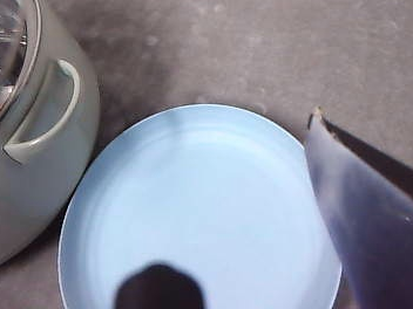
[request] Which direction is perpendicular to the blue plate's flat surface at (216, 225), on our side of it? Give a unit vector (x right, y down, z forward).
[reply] x=-0.22, y=-0.40, z=-0.89
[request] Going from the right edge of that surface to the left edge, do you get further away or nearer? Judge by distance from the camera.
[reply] Further away
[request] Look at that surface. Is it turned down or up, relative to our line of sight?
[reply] Up
